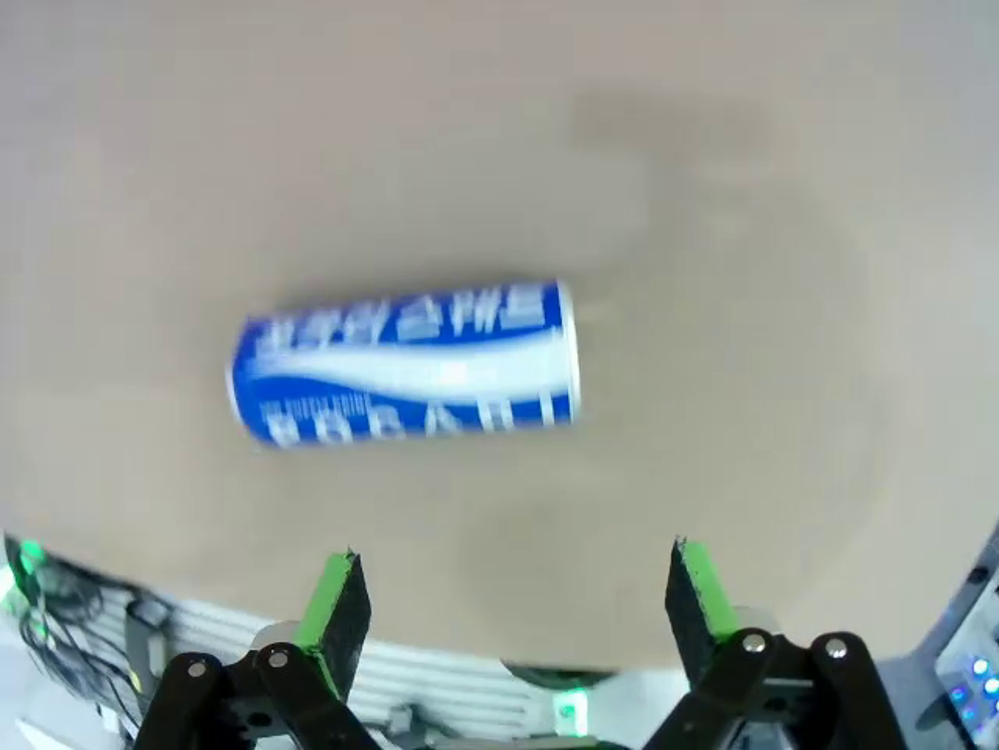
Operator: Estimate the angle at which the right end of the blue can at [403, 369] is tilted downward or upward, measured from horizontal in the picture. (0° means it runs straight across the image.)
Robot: Up by 4°.
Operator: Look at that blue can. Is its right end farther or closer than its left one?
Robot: Closer.
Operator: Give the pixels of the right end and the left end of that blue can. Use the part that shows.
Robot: [577, 357] and [228, 382]
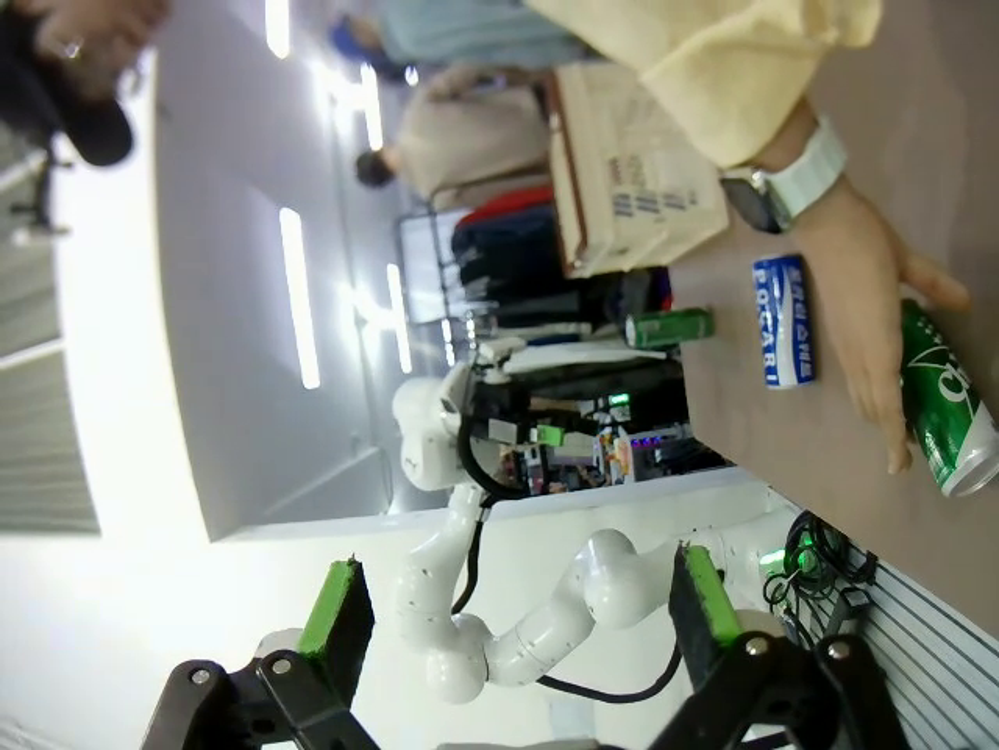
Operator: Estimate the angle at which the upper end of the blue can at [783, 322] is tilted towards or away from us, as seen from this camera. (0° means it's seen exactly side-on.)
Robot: Towards by 2°.
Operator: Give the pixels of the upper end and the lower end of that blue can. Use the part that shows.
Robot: [773, 257] and [791, 387]
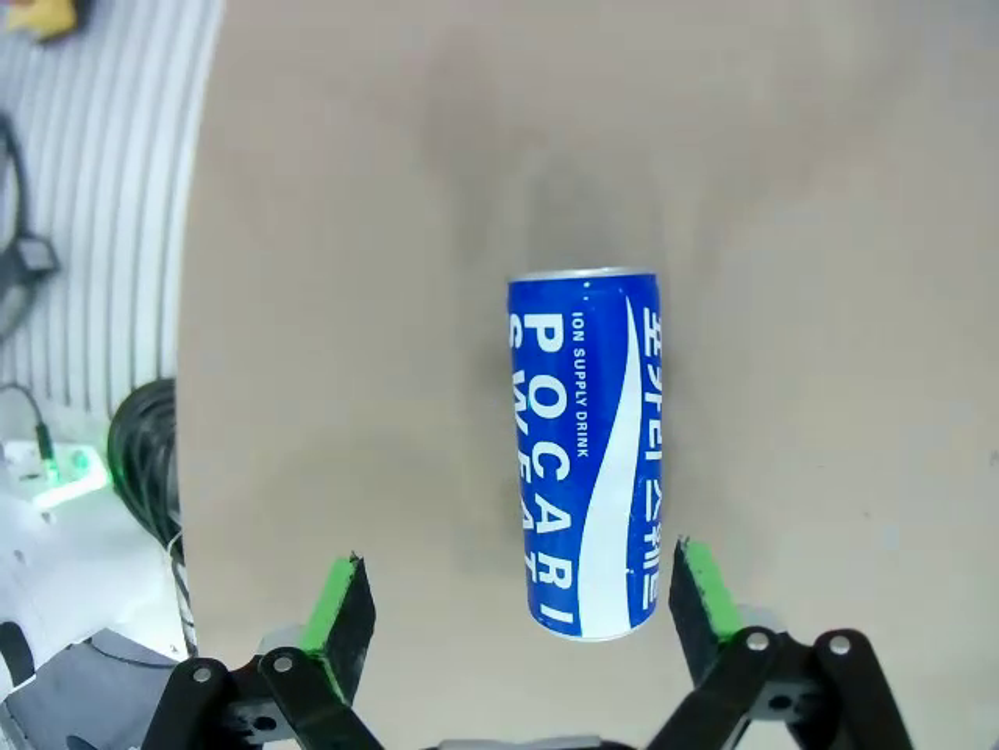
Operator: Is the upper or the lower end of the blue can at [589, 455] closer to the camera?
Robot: Upper.
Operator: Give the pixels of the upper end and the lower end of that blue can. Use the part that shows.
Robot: [581, 270] and [592, 640]
